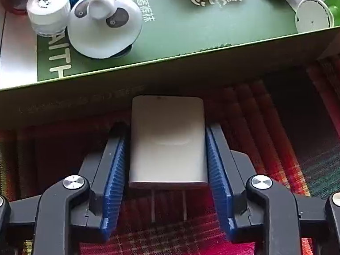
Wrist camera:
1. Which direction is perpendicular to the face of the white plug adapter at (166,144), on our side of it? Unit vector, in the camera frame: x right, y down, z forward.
[0.08, -0.30, -0.95]
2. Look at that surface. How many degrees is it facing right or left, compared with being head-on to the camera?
right by 4 degrees
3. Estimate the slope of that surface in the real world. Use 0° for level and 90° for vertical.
6 degrees
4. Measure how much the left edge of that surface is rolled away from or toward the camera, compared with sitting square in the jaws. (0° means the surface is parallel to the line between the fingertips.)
toward the camera by 2 degrees
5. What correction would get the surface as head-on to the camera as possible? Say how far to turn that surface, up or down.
turn it down by 14 degrees
